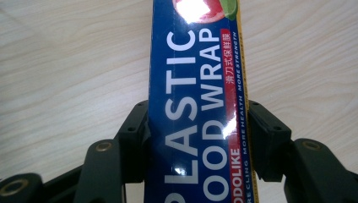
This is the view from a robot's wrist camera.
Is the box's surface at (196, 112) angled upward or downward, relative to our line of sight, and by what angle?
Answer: Upward by 12 degrees.
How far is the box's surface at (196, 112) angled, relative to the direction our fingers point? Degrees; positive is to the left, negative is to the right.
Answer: 5
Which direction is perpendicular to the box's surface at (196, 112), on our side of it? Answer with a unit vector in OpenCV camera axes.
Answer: x=-0.08, y=-0.27, z=-0.96
